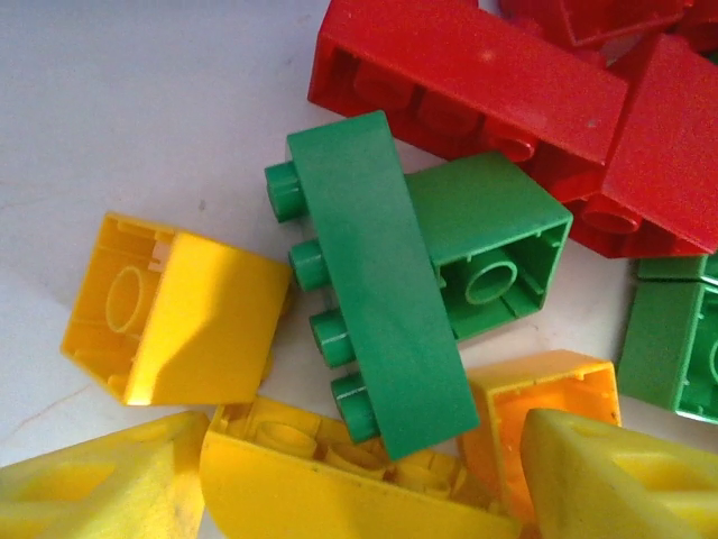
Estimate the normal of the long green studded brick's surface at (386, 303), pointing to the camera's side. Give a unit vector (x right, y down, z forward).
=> (0.19, 0.01, -0.98)
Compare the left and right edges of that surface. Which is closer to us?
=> left
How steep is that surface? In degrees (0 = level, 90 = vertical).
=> 2 degrees
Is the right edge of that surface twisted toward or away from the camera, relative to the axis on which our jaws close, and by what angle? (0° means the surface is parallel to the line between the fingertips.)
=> 12 degrees away
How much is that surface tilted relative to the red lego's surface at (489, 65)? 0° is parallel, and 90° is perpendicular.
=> 1 degree
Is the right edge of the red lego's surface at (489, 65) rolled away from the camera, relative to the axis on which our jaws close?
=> yes
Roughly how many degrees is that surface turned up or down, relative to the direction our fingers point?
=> 26 degrees up
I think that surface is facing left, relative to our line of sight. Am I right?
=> no
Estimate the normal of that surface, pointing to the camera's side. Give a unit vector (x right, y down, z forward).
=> (0.17, -0.01, -0.99)
